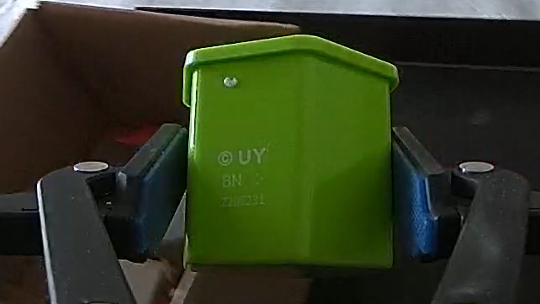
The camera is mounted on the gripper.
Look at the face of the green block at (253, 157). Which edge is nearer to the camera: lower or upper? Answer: Lower
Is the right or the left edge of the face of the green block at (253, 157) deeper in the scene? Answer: Left
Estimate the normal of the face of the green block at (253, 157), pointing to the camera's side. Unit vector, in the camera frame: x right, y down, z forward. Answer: [-0.33, -0.18, -0.93]
